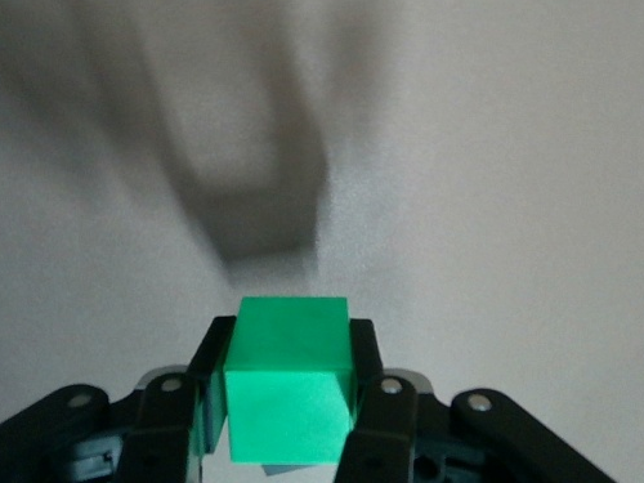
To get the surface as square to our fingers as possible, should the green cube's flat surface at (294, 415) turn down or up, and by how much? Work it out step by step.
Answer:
Normal (right, down, forward): (0.02, 0.37, -0.93)
Fingers: (0.01, -0.21, 0.98)
Result: Turn it up by 9 degrees.
